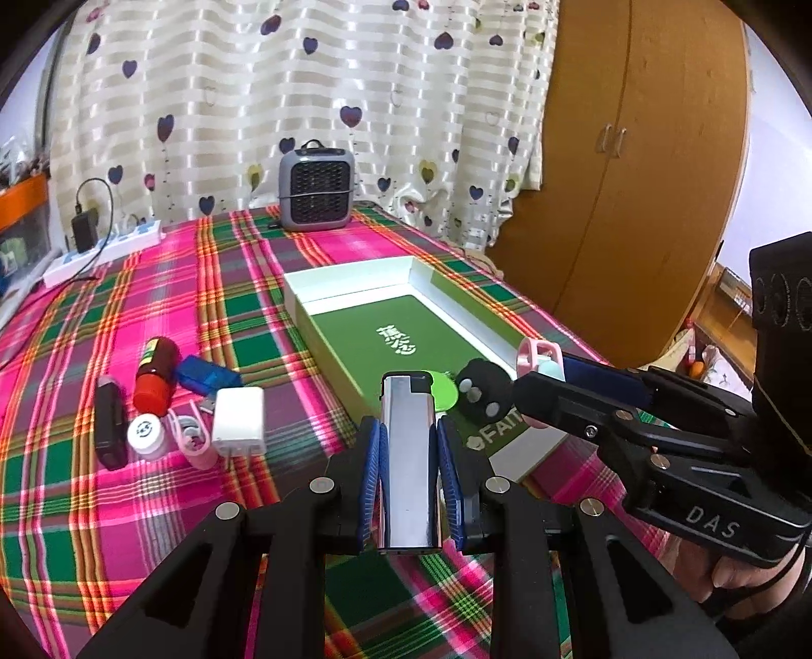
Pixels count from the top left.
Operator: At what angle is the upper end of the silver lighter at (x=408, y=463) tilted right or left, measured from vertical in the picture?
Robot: 0°
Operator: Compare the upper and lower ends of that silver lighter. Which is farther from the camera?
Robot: upper
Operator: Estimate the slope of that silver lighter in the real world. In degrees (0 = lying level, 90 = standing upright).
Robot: 4°
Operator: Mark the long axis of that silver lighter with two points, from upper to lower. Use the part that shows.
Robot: (x=408, y=372) and (x=408, y=553)
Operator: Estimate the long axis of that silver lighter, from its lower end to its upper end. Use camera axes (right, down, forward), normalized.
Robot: [0.00, -0.65, 0.76]
